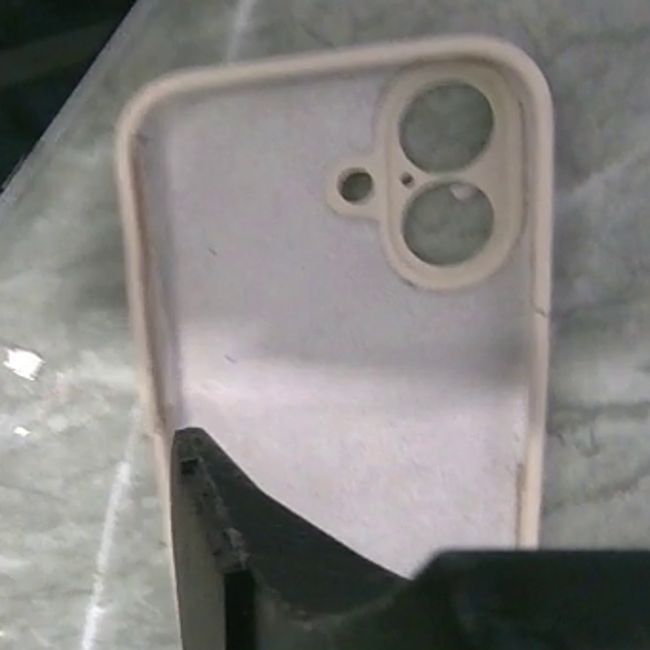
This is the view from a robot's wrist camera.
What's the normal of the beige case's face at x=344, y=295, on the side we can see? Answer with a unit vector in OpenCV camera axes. x=0.02, y=0.36, z=-0.93
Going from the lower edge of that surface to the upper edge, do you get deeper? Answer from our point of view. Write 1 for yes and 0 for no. 0
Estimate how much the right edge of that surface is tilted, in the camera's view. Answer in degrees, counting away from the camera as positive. 3
